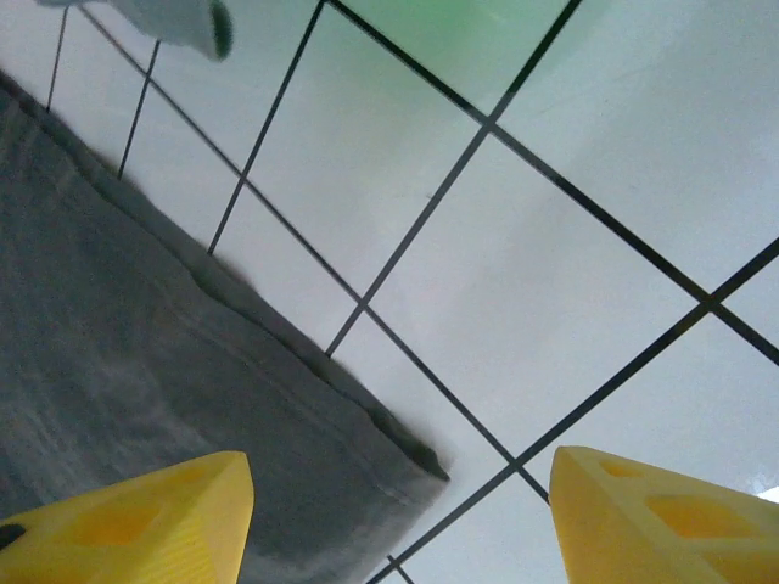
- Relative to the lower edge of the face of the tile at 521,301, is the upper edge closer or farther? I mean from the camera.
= Closer.
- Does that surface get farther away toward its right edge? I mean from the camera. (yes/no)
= No.
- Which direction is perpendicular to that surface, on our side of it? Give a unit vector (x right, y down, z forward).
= (-0.53, 0.18, -0.83)
